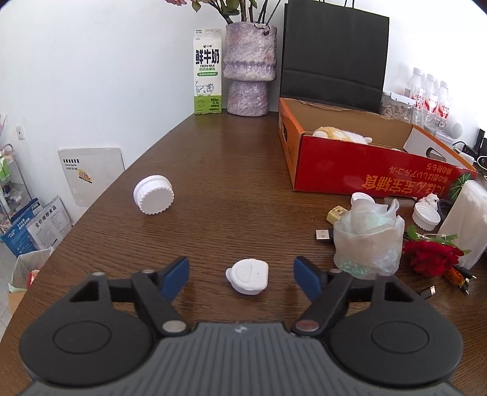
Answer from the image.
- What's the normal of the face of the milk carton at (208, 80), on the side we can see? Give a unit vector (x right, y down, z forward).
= [0.11, 0.55, -0.83]
